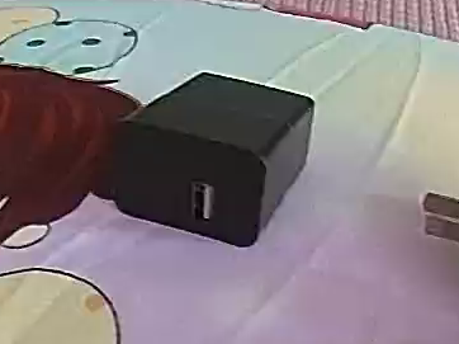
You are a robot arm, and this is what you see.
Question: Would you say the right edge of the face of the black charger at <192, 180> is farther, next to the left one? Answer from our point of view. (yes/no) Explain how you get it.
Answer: Normal (right, down, forward): [-0.37, 0.36, -0.86]
Result: no

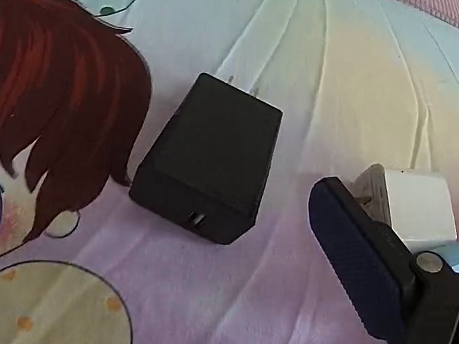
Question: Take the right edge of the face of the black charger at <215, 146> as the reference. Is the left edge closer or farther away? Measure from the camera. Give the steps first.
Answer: Normal (right, down, forward): [0.36, -0.46, -0.81]
Result: closer

